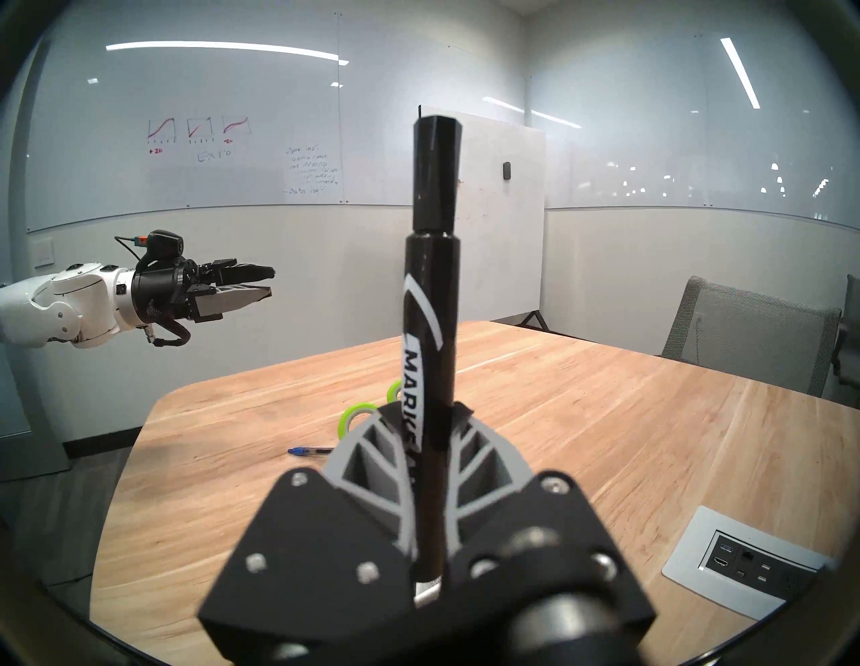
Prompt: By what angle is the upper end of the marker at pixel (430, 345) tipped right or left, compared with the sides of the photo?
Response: Right by 1 degree.

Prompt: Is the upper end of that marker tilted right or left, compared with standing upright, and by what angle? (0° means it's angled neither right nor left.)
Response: Right by 2 degrees.

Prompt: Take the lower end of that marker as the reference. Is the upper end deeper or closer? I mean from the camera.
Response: Closer.

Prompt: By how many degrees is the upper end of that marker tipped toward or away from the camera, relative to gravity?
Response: Away by 4 degrees.

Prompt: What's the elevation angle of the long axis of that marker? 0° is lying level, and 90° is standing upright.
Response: 85 degrees.

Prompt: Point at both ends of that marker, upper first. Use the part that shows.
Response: (432, 116) and (427, 582)

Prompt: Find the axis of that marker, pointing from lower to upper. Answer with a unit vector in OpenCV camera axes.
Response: [0.01, -0.98, -0.22]

